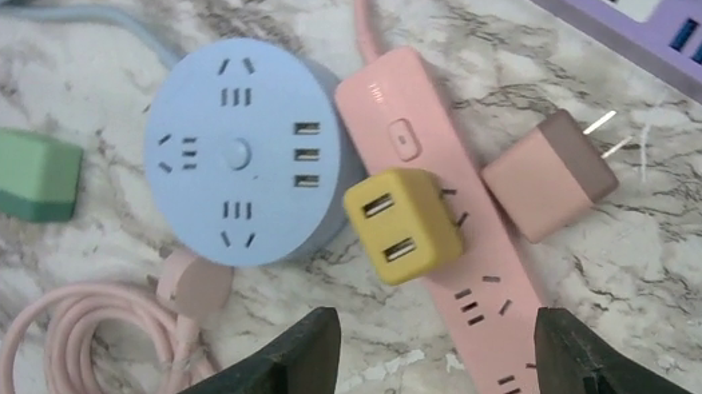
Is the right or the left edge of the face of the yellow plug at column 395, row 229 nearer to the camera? The right edge.
